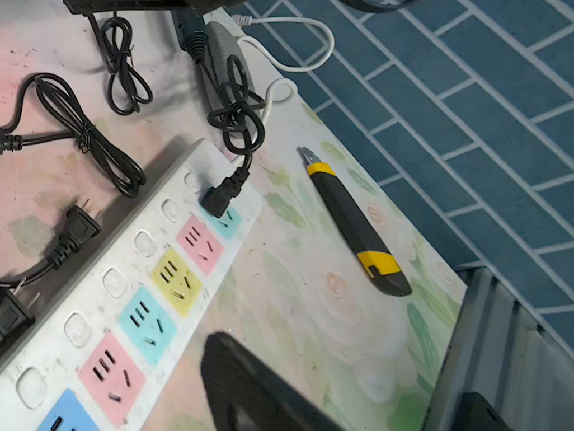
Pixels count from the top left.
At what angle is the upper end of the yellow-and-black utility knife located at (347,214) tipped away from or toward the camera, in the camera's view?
away by 7 degrees
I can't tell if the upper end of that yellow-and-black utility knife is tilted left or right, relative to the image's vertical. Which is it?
left
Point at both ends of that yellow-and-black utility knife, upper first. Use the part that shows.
(301,145) and (400,296)
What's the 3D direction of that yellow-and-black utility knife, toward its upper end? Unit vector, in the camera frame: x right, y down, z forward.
(-0.43, -0.89, 0.16)
